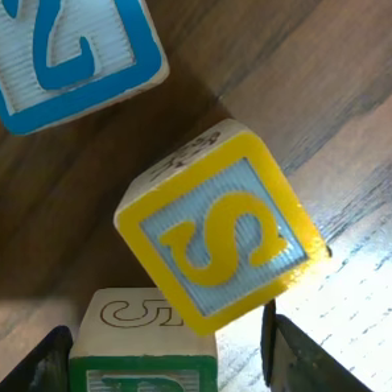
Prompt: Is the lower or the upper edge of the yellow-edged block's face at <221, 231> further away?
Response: lower

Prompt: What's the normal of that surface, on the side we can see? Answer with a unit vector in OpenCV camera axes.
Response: x=0.04, y=0.21, z=-0.98

